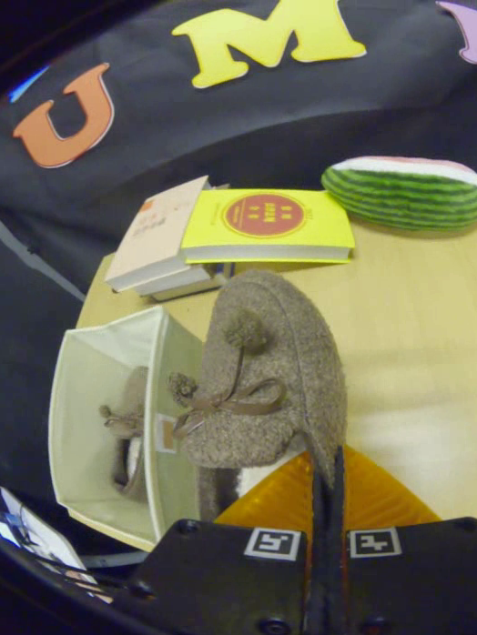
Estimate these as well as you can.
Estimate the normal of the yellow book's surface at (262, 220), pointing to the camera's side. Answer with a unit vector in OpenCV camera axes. [-0.06, -0.52, -0.85]
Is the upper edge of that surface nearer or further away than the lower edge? Further away
